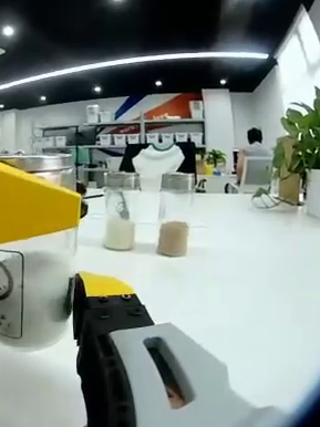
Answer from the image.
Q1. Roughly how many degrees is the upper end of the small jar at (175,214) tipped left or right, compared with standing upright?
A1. left by 1 deg

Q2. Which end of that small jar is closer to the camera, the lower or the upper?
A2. upper

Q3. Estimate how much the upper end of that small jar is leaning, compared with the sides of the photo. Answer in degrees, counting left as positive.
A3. -5

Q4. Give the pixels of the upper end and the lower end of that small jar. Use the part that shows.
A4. (177,173) and (170,256)

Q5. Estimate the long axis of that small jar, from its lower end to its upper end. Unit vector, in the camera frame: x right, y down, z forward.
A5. x=0.05, y=-0.98, z=-0.21

